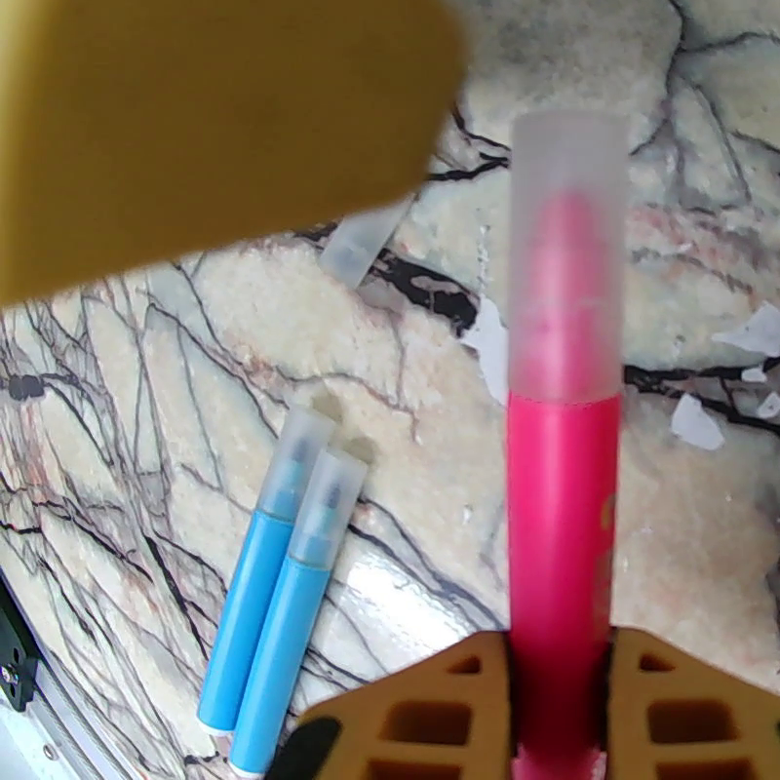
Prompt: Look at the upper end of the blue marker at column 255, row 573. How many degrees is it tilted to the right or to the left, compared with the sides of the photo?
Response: To the right by 16 degrees

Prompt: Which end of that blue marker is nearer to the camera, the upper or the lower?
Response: The upper end

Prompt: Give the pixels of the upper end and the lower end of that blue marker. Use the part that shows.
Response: column 309, row 409 and column 214, row 733

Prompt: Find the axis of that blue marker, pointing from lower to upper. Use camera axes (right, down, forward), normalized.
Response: (0.37, -0.92, -0.10)

